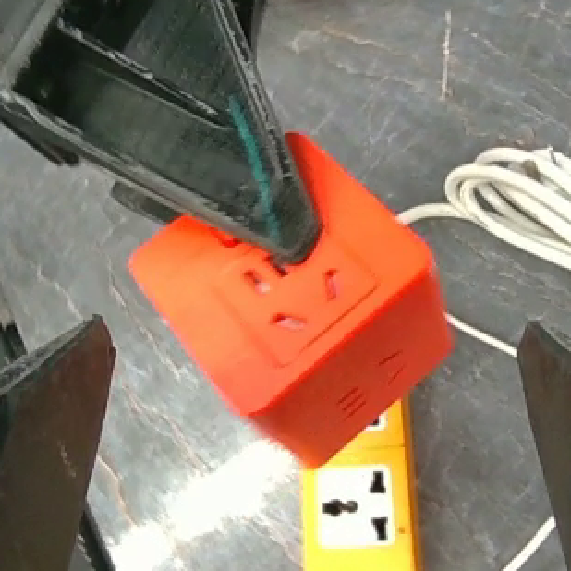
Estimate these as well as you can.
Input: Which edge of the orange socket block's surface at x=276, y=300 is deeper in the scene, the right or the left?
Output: Left
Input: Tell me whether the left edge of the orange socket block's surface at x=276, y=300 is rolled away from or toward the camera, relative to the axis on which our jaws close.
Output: Away
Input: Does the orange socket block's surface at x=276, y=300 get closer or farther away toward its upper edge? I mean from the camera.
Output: Farther away
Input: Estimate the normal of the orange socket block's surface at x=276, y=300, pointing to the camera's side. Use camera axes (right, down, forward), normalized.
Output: x=-0.28, y=-0.38, z=-0.88
